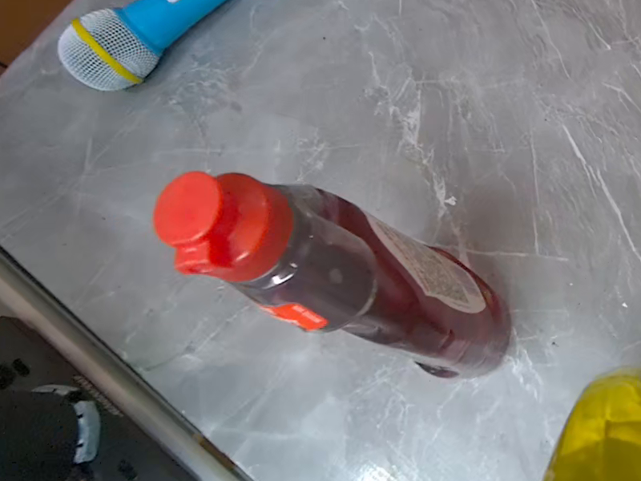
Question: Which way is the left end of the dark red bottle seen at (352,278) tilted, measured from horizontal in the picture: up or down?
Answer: up

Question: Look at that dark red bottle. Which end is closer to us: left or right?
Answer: left

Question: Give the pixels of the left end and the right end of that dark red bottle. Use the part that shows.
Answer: (160,194) and (507,346)

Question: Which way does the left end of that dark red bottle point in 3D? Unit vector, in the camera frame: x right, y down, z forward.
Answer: [-0.71, -0.37, -0.60]

